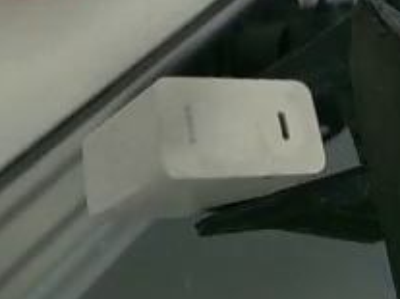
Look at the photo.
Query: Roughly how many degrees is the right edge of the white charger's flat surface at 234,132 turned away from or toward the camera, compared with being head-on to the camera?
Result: Away from the camera by 34 degrees.
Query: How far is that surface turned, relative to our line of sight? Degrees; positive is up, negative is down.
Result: 16
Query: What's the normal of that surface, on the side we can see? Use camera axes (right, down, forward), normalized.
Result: [0.51, -0.21, -0.83]
